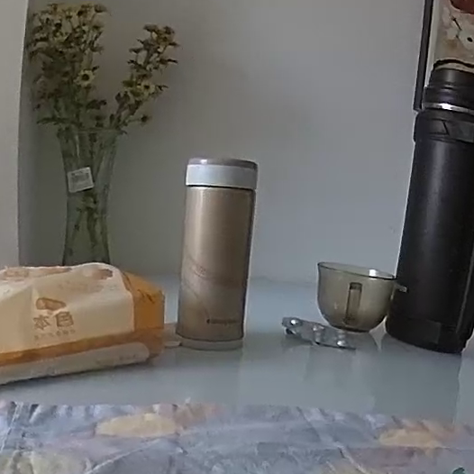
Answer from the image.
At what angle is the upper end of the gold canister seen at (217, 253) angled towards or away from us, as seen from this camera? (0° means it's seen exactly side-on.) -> 5° towards us.
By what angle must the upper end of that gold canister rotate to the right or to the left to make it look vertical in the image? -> Turn it 6° to the left.
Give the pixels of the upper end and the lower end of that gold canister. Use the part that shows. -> (227, 158) and (208, 349)
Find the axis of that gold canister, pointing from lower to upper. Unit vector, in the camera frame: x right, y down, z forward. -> [0.11, -0.99, -0.05]
